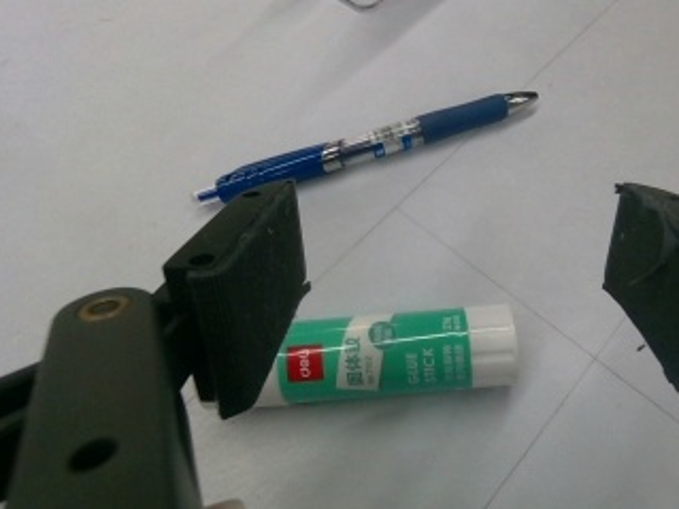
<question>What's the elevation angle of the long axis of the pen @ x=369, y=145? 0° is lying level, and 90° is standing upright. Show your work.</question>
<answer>Ends: left x=193, y=194; right x=538, y=98
Axis, right to left (right, down, forward): (-0.95, 0.29, 0.09)
Up: (-0.21, -0.46, -0.86)
Result: 0 deg</answer>
